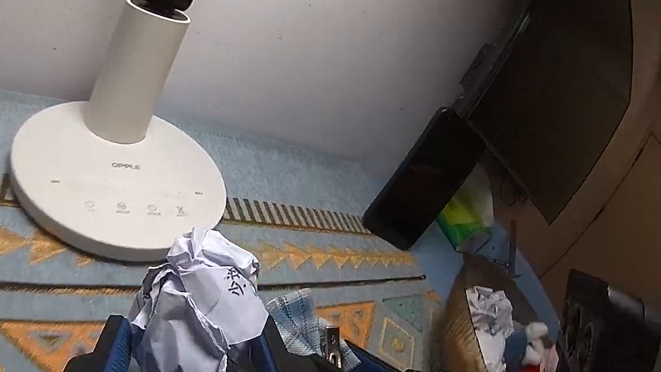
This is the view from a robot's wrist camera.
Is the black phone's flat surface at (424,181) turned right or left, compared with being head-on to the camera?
right
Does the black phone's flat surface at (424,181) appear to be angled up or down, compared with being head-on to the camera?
down
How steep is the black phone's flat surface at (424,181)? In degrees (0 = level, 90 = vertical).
84°
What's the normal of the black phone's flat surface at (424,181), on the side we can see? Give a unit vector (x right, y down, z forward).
x=0.15, y=0.46, z=-0.88
